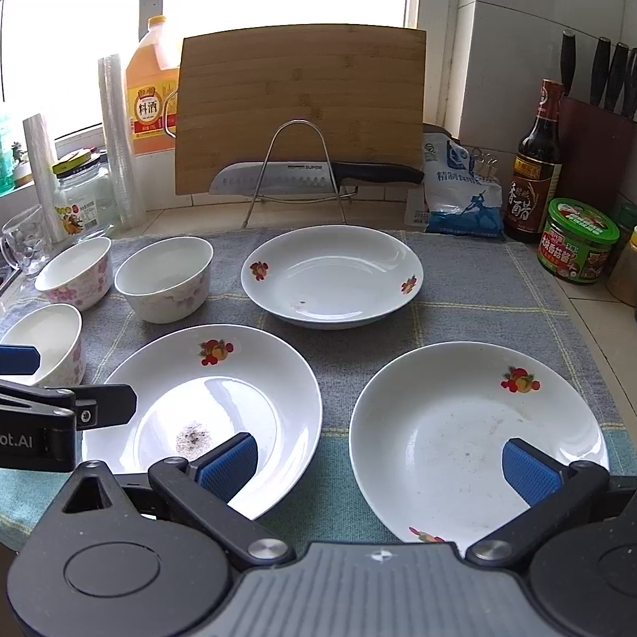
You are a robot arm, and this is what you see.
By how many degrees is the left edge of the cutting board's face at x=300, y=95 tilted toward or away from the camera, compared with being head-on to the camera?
Away from the camera by 5°.
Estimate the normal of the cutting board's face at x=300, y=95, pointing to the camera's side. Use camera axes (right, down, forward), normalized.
(-0.02, 0.35, -0.94)
